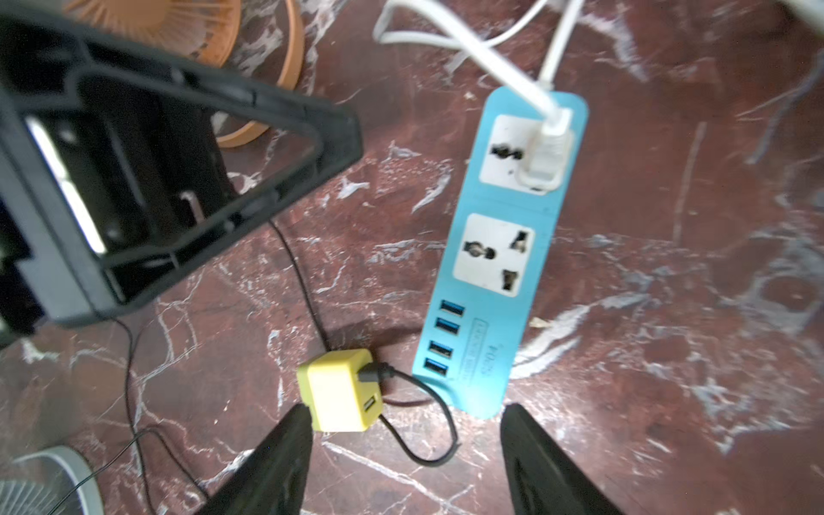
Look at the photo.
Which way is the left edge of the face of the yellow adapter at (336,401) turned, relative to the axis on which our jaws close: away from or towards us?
Away
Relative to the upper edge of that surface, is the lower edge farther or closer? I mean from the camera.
Farther
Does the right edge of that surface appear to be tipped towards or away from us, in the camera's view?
Towards
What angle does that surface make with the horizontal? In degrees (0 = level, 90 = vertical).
7 deg
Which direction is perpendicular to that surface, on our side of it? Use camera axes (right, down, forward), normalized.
x=-0.29, y=0.10, z=-0.95
